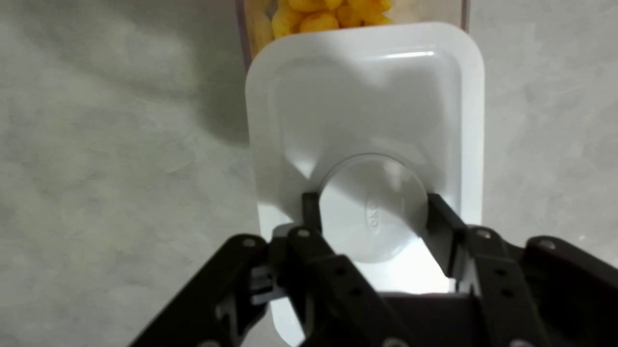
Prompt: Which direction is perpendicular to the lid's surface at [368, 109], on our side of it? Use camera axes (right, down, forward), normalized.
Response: (0.00, 0.28, -0.96)

